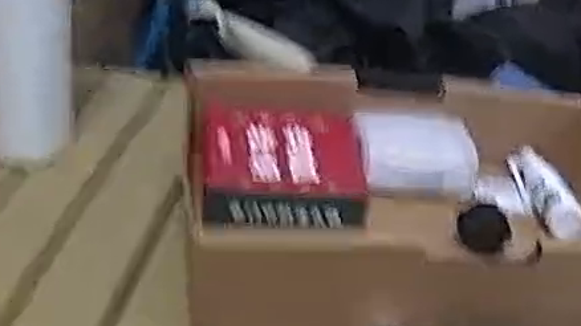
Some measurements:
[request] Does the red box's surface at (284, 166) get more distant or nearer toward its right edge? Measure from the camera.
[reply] More distant
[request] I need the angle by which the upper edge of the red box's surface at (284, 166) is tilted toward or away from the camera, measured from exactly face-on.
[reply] 57° away from the camera
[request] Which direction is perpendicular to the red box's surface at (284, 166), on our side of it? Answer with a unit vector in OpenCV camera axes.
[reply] x=0.12, y=-0.83, z=-0.54
